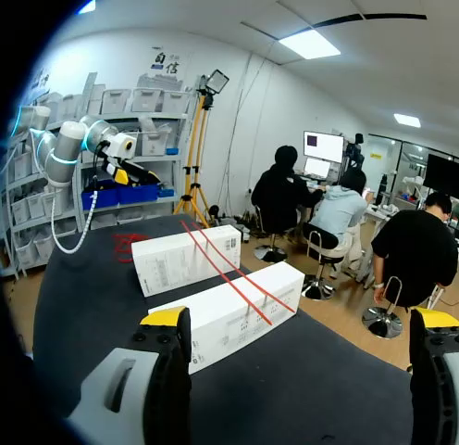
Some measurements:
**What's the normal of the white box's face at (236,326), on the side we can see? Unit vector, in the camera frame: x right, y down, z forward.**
x=0.50, y=0.32, z=-0.80

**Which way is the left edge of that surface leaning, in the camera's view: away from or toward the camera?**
toward

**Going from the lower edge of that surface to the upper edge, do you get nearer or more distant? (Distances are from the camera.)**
nearer

